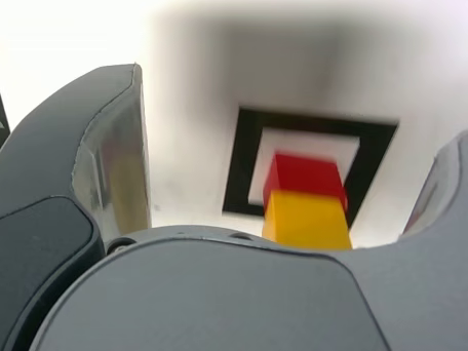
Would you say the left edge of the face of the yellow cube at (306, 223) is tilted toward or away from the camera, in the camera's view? toward
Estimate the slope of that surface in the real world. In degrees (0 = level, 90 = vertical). 87 degrees
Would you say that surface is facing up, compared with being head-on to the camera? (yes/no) yes
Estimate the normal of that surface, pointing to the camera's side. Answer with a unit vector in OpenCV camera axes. (0.11, -0.66, -0.74)
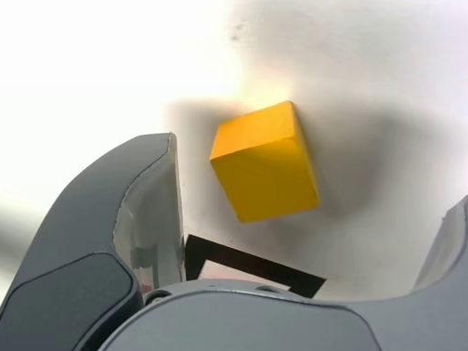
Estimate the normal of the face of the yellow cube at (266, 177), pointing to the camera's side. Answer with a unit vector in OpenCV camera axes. (-0.09, 0.53, -0.84)
